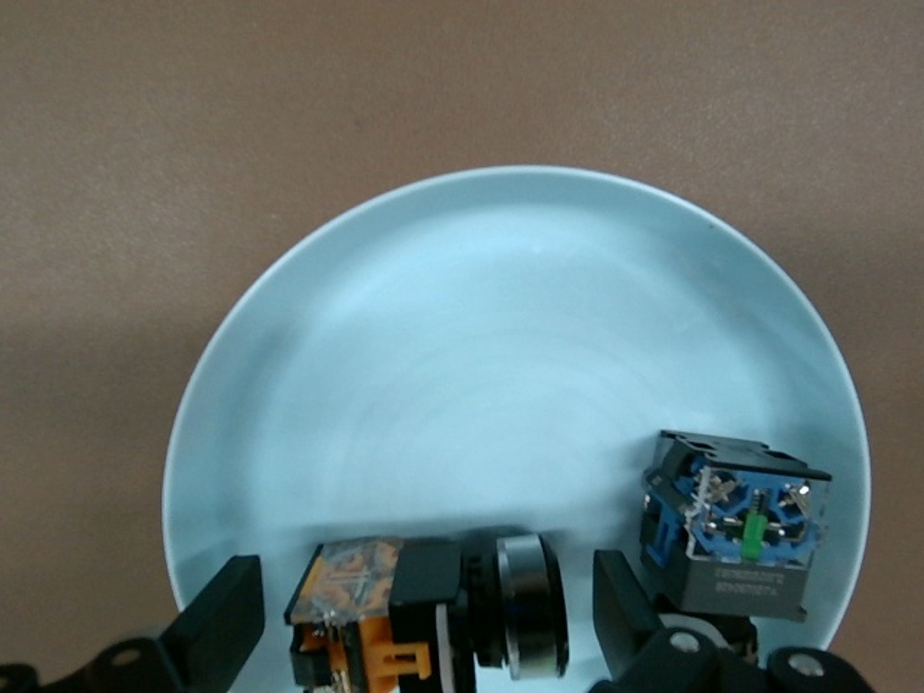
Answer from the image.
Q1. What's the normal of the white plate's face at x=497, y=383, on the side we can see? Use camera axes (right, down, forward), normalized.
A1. [0.02, 0.17, -0.98]

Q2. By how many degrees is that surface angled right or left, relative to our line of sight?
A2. 5 deg right

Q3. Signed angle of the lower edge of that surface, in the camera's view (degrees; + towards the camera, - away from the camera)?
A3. -14

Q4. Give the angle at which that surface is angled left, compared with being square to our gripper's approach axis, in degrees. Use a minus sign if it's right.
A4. -2

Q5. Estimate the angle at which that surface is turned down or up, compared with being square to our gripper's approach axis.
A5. 6 deg down

